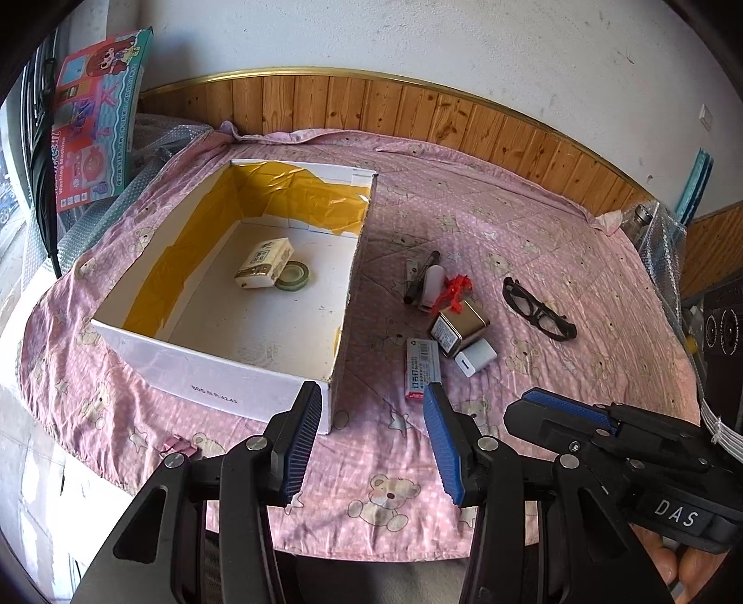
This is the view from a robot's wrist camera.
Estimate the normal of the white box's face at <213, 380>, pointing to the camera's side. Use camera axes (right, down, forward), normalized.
(-0.11, 0.74, -0.66)
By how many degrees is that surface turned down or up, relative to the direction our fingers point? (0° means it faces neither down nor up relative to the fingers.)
36° down
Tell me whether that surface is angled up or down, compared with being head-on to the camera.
Down
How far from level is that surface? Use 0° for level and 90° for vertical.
89°
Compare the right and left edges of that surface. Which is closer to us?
Right
